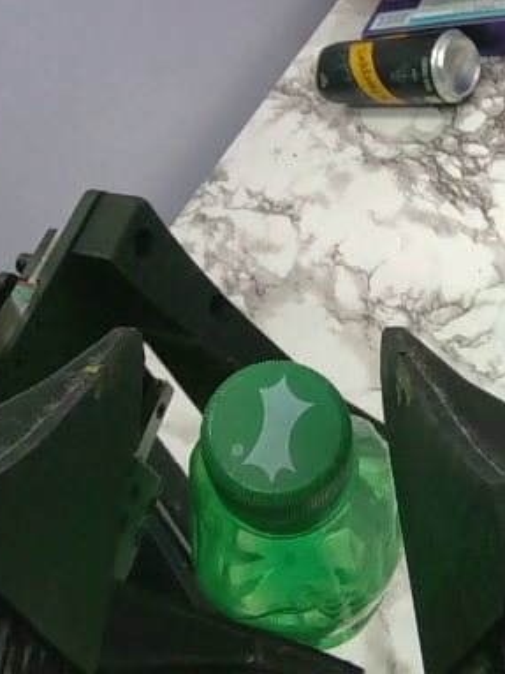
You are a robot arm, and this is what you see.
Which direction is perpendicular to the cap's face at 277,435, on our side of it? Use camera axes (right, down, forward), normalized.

[-0.11, -0.44, -0.89]

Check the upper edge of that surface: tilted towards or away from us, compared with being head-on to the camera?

away from us

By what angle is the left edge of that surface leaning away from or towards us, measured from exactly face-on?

away from us by 5 deg

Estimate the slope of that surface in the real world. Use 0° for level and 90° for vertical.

35 deg

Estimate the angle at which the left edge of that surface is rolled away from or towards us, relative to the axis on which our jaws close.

away from us by 3 deg

